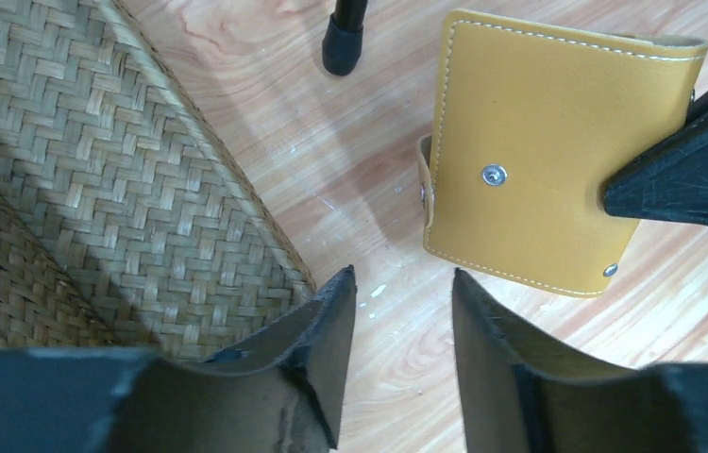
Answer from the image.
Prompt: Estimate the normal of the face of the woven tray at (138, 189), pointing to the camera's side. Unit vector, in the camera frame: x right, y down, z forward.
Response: [0.14, 0.00, -0.99]

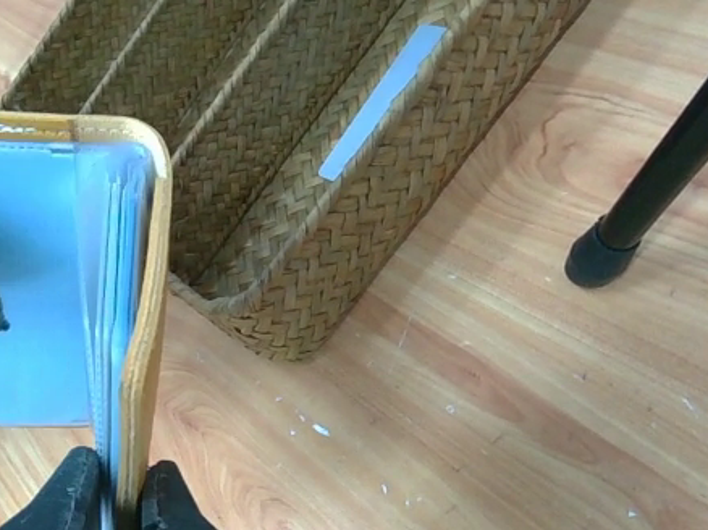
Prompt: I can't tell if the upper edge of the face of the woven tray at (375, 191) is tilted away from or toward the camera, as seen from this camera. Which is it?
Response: Toward

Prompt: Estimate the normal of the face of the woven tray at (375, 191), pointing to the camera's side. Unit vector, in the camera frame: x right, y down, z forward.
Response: [0.70, 0.42, -0.58]

